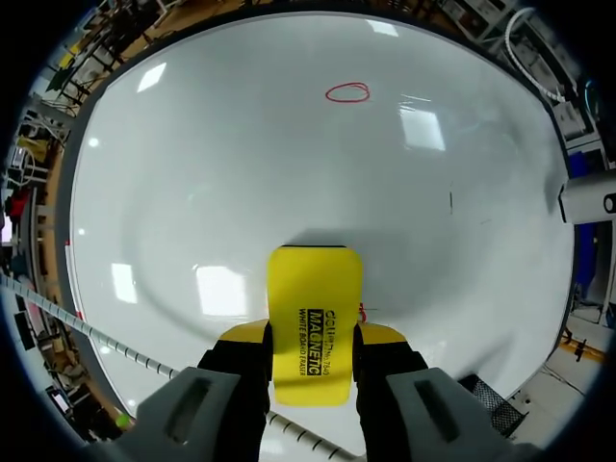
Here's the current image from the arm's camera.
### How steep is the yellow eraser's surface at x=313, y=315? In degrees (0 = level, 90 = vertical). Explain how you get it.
Normal (right, down, forward): [-0.03, -0.11, -0.99]
Up: [-0.02, -0.02, -1.00]
Result: 5°

